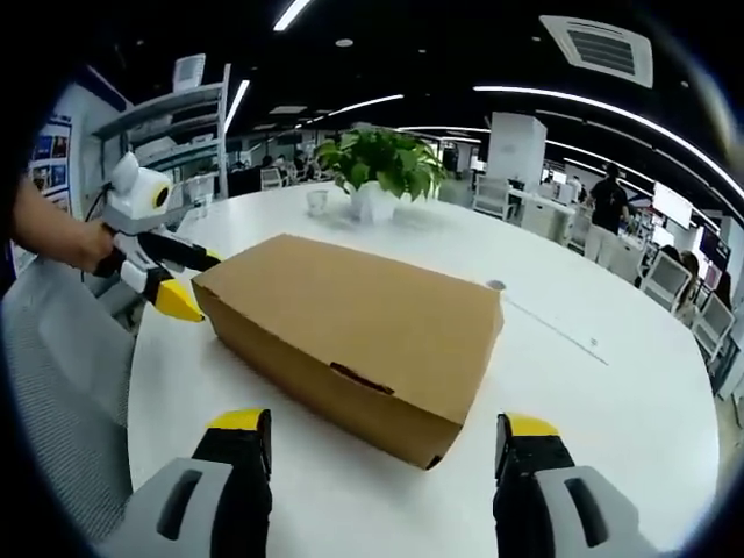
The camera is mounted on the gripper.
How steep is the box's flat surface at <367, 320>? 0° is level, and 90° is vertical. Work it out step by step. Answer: Normal (right, down, forward): x=0.02, y=-0.87, z=-0.48
Up: x=0.03, y=-0.88, z=-0.47
Result: 1°
